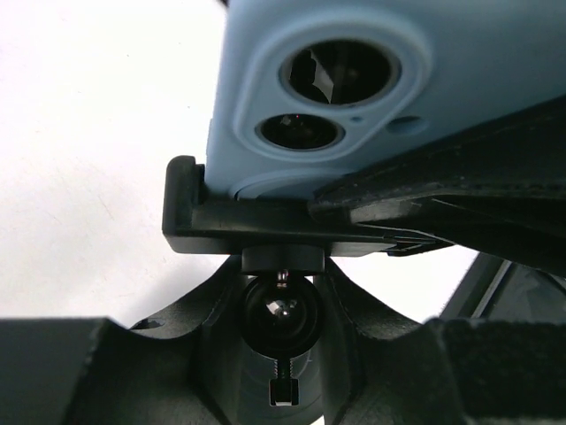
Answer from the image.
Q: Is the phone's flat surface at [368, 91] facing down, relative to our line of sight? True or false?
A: true
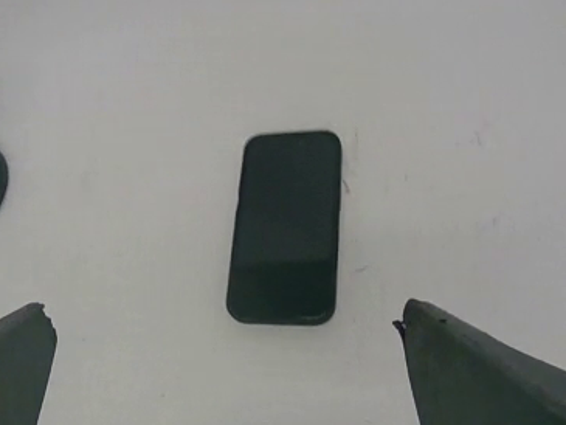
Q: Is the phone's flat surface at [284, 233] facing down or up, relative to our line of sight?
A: up
